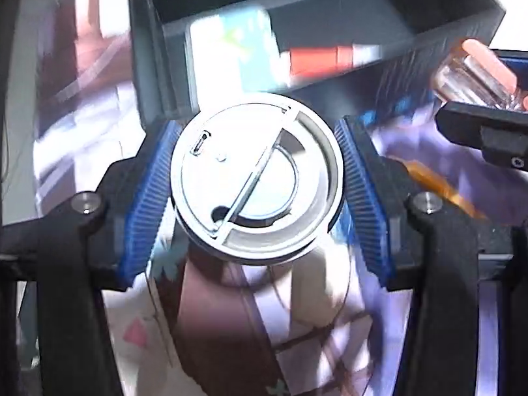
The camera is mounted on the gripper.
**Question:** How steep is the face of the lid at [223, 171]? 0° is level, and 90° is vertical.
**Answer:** 16°

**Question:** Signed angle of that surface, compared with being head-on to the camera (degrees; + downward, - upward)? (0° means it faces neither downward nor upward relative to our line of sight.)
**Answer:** -6

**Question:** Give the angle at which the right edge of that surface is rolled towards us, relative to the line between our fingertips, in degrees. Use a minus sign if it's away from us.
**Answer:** -1

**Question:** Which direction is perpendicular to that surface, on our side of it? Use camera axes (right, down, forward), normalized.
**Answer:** x=0.05, y=-0.05, z=-1.00

